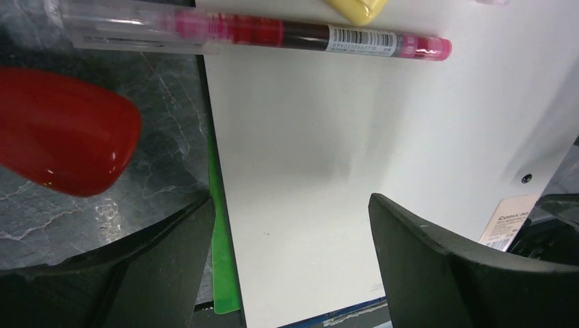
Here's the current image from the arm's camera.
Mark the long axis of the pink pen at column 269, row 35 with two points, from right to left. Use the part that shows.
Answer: column 451, row 47 and column 63, row 22
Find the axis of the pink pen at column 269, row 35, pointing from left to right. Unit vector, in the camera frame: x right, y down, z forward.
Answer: [0.96, -0.07, 0.28]
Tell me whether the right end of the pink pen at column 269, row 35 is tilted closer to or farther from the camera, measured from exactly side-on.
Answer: farther from the camera
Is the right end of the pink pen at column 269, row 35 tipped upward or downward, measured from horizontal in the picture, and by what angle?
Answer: 4° downward
